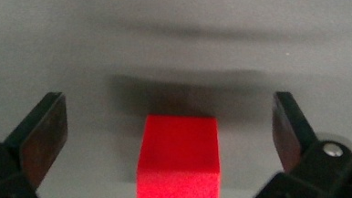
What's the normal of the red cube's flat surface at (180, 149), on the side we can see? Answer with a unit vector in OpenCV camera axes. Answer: [0.03, -0.84, -0.54]
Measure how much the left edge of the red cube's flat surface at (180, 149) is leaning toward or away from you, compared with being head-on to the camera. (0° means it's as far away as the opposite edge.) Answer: 3° toward
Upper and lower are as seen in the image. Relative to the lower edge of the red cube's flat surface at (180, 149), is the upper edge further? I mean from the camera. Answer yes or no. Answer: yes
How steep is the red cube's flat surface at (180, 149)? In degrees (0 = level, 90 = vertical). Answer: 89°
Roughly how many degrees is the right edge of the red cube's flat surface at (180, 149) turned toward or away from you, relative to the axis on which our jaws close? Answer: 3° away
